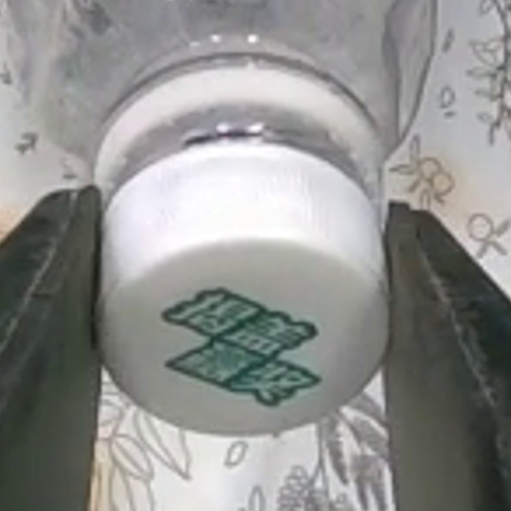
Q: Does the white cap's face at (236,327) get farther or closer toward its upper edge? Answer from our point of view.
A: closer
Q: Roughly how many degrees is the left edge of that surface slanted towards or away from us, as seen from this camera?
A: 1 degree towards
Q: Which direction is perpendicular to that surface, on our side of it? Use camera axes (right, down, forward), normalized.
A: x=0.02, y=0.66, z=-0.75
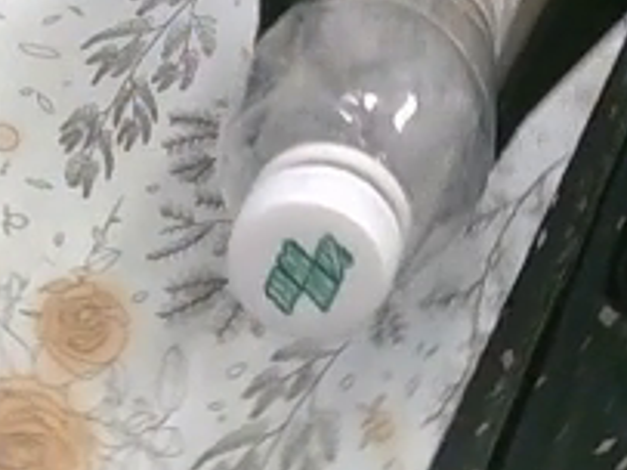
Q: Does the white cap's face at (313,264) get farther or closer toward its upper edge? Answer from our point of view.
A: closer
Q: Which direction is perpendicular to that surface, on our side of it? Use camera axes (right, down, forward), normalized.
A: x=-0.22, y=0.50, z=-0.84
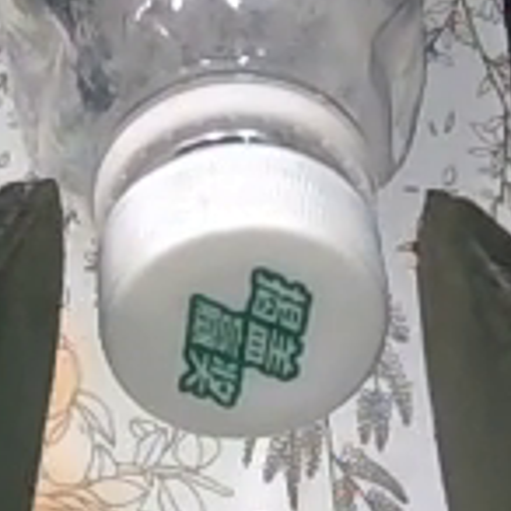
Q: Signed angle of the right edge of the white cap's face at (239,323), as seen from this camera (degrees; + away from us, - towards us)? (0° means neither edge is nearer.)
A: 1
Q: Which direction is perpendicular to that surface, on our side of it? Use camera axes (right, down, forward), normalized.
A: x=0.03, y=0.54, z=-0.84
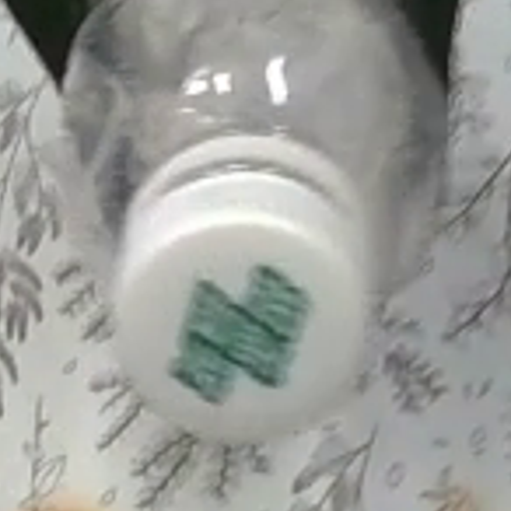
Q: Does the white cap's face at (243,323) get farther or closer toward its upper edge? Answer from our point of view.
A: closer
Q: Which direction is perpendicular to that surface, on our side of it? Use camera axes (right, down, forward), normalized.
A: x=-0.03, y=0.35, z=-0.94
